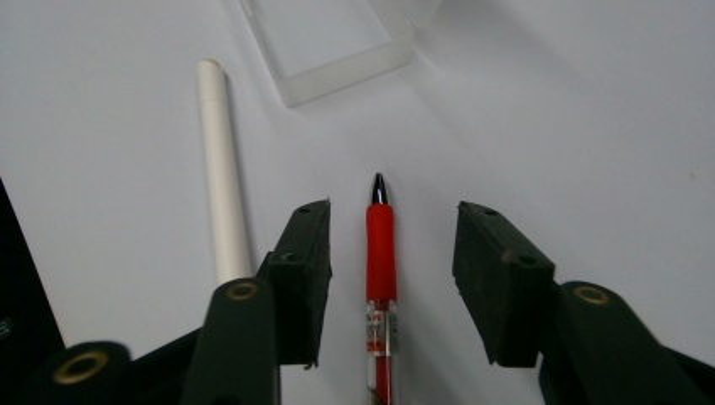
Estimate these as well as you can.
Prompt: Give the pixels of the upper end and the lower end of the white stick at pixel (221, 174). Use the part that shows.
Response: (209, 59) and (234, 281)

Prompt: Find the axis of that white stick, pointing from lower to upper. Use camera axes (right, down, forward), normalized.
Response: x=-0.23, y=-0.91, z=0.35

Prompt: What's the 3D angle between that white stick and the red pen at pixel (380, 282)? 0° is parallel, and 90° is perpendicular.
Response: 13°

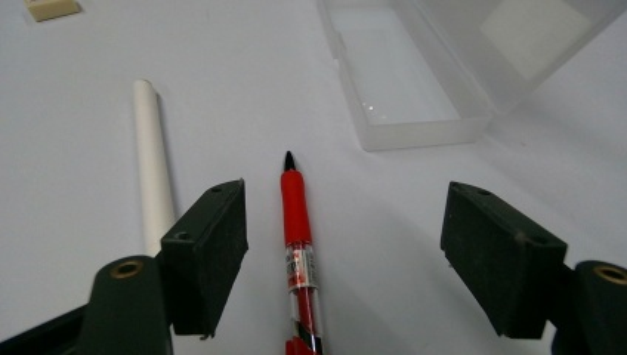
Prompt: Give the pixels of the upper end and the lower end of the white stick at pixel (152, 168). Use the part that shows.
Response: (143, 80) and (160, 254)

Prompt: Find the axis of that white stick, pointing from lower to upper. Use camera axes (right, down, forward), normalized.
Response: x=-0.35, y=-0.77, z=0.54

